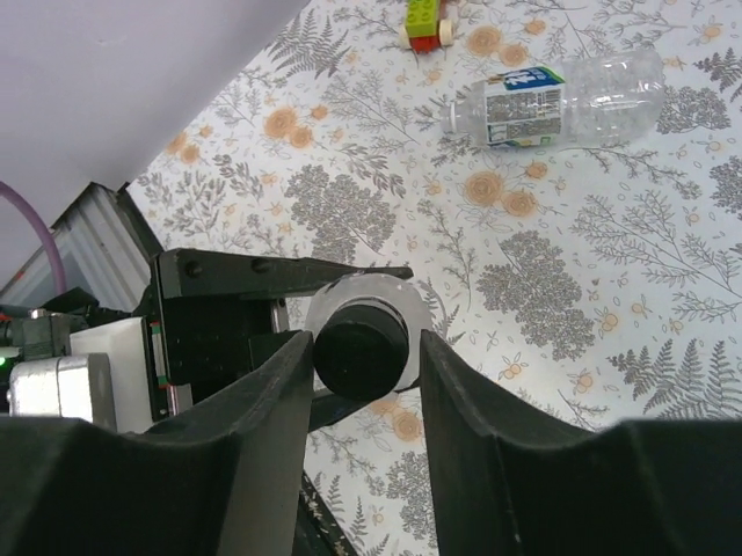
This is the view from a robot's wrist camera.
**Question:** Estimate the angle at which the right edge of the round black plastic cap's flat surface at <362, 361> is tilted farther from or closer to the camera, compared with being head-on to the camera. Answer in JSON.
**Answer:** {"direction": "closer", "degrees": 3}

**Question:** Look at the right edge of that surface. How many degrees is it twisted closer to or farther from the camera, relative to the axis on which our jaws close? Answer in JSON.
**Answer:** {"direction": "closer", "degrees": 2}

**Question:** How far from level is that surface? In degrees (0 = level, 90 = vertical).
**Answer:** 31 degrees

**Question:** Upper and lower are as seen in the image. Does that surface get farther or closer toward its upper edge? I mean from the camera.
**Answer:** closer

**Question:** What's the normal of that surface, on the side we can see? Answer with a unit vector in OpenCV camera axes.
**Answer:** [-0.04, 0.21, -0.98]

